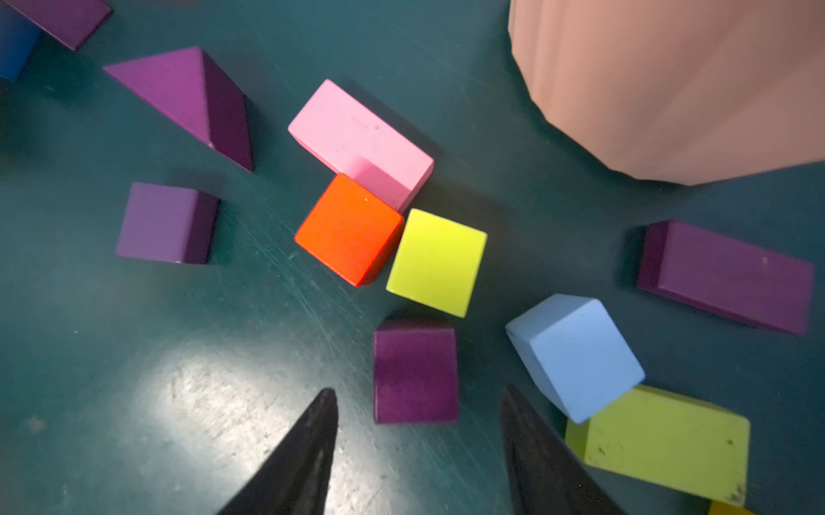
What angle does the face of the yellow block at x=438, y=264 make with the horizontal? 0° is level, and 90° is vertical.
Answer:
2°
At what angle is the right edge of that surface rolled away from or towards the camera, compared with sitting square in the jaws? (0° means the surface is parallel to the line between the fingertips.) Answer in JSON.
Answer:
{"direction": "towards", "degrees": 1}
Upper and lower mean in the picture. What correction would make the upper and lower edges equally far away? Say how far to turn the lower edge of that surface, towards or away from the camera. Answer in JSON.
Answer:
{"turn": "away", "degrees": 3}
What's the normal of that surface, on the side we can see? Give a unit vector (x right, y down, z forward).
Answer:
[-0.02, -0.07, -1.00]
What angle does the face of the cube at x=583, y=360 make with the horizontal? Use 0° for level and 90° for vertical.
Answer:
1°
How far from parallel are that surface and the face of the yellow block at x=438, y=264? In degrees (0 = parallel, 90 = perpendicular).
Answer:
2°
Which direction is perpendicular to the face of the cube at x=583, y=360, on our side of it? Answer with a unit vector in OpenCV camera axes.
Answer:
[-0.01, -0.11, -0.99]
